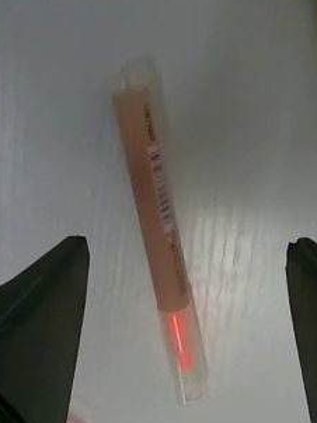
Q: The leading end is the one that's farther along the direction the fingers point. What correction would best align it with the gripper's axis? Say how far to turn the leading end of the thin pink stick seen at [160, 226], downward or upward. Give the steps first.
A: Ends: upper [128, 61]; lower [194, 400]
Axis, lower to upper (right, down, forward): [-0.18, -0.91, -0.38]
Fingers: [0.03, -0.80, 0.60]
Result: Turn it down by 60°
